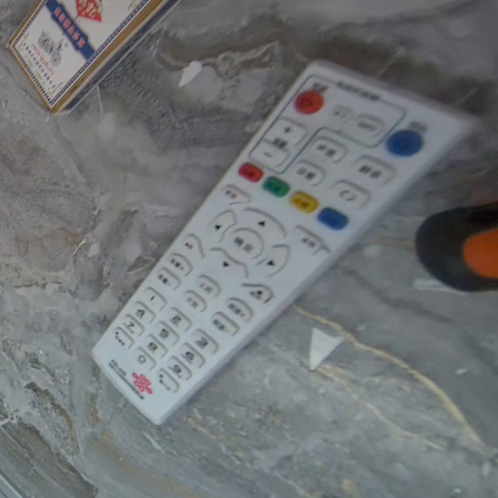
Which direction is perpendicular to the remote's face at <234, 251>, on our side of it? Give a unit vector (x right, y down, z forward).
[-0.37, 0.18, -0.91]
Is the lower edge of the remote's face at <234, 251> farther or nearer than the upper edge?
farther
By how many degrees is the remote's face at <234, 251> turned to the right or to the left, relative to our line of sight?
to the left by 23 degrees
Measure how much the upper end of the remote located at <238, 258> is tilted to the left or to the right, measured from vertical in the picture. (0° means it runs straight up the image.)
to the right by 39 degrees
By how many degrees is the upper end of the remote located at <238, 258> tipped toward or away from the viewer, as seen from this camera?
toward the viewer by 25 degrees
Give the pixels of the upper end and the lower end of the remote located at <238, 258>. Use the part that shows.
<385, 78> and <124, 399>
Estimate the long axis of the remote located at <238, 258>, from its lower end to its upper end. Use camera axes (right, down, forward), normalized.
[0.51, -0.78, -0.37]
